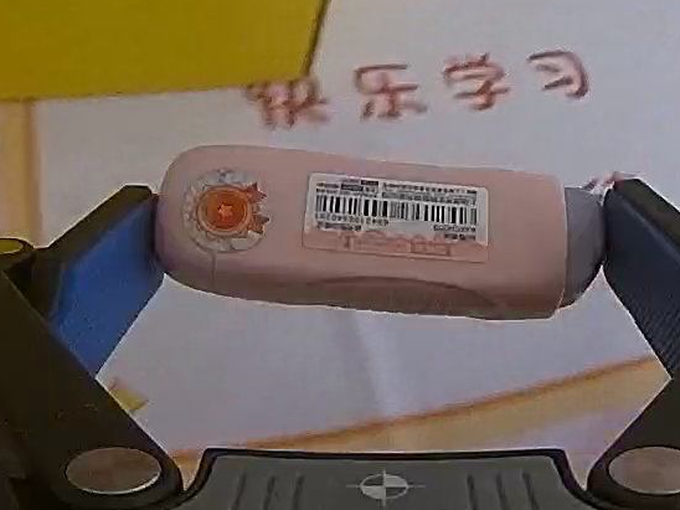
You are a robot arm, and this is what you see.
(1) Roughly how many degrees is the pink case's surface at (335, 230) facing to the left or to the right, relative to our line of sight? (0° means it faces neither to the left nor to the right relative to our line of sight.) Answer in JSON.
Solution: {"direction": "none", "degrees": 0}
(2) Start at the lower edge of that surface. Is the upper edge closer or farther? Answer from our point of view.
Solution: farther
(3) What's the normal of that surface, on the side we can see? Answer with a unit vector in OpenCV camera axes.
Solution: (0.00, -0.17, -0.99)
